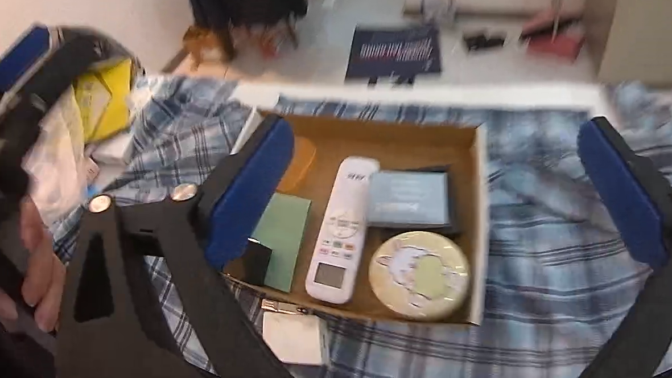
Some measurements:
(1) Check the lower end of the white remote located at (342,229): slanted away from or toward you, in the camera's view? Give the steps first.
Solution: Ends: lower (329,302); upper (358,155)
Axis, upper to lower (right, down, forward): [-0.23, 0.89, -0.39]
Result: Toward.
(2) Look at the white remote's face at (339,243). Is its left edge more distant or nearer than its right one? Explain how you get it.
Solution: Normal (right, down, forward): [-0.28, -0.44, -0.85]
Result: More distant.
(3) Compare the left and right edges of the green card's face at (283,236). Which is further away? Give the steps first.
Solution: Normal (right, down, forward): [-0.27, -0.35, -0.90]
Result: Left.
